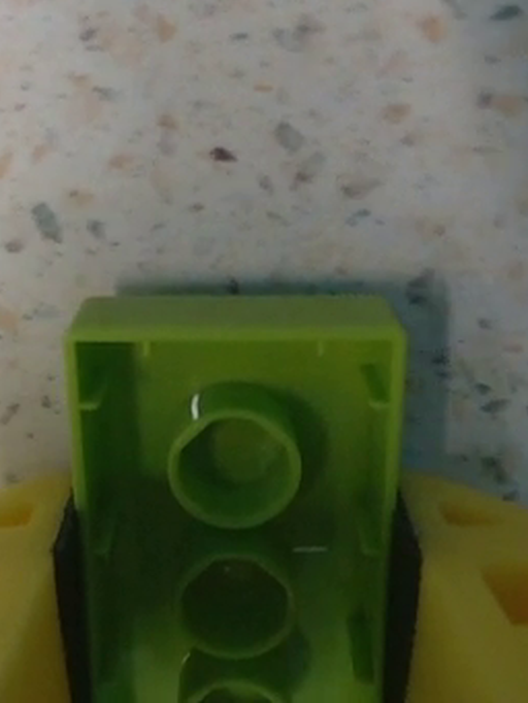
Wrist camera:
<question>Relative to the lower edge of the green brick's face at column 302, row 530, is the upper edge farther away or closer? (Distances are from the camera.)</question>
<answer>closer</answer>
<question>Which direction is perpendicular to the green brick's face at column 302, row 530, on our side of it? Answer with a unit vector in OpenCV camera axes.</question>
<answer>[0.05, 0.34, -0.94]</answer>
